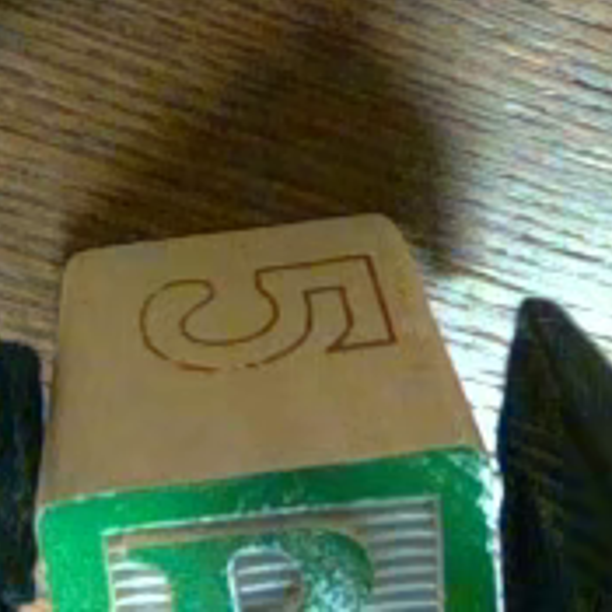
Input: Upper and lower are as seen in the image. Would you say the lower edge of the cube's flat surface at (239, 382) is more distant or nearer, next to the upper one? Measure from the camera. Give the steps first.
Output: Normal (right, down, forward): (-0.06, -0.79, -0.61)
Result: nearer
